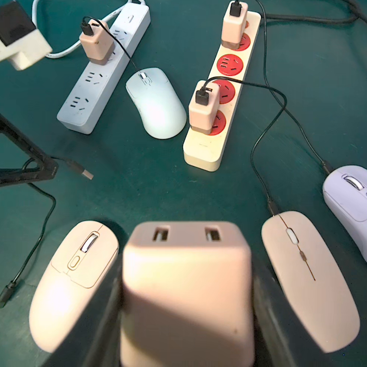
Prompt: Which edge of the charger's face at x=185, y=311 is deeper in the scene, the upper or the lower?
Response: the lower edge

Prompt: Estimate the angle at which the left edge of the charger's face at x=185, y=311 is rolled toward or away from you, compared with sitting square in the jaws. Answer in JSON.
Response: {"direction": "toward", "degrees": 1}

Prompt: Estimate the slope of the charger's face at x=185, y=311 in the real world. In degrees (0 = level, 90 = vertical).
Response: 29 deg

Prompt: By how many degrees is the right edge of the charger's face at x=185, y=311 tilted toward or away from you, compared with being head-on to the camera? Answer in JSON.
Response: {"direction": "away", "degrees": 1}

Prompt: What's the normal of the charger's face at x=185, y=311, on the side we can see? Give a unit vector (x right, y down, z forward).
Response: x=0.01, y=0.16, z=-0.99

